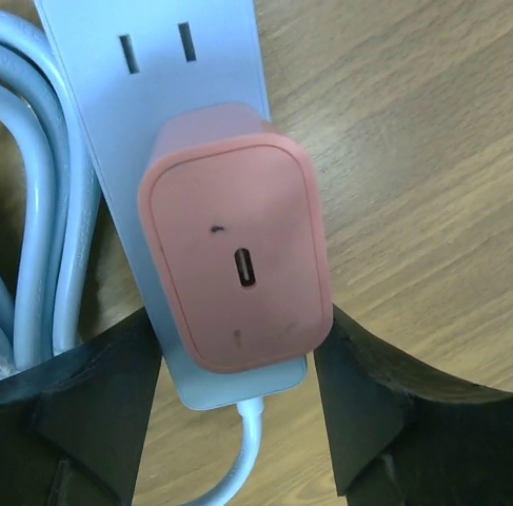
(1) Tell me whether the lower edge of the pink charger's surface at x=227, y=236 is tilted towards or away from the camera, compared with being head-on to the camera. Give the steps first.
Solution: Normal (right, down, forward): [0.10, 0.42, -0.90]
Result: Away
